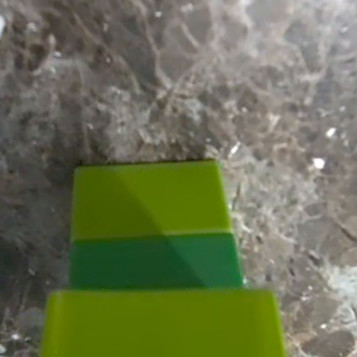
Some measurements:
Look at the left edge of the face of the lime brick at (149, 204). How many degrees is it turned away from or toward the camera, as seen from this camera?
away from the camera by 2°

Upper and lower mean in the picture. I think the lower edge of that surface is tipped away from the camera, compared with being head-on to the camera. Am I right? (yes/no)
no

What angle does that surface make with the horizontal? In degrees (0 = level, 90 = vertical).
90°

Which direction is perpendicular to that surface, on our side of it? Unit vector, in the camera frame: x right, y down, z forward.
[0.01, -0.71, -0.70]

